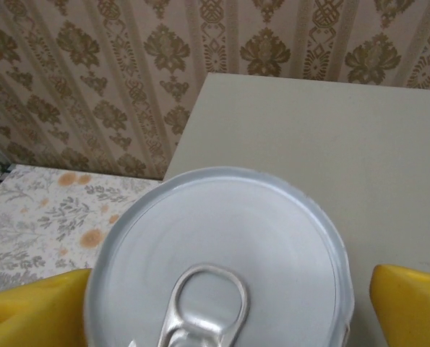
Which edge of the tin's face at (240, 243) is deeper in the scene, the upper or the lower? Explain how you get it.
Normal (right, down, forward): [-0.09, -0.63, -0.77]
Result: The upper edge.
